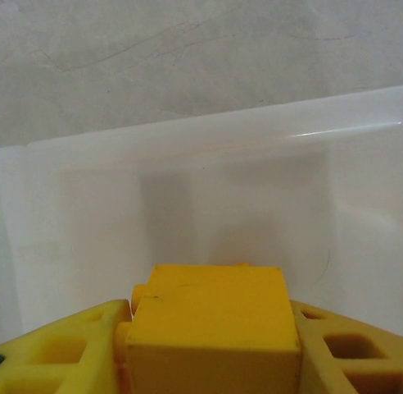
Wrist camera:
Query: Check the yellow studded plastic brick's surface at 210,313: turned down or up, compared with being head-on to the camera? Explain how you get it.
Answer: Normal (right, down, forward): [0.00, -0.93, -0.36]
Result: Up
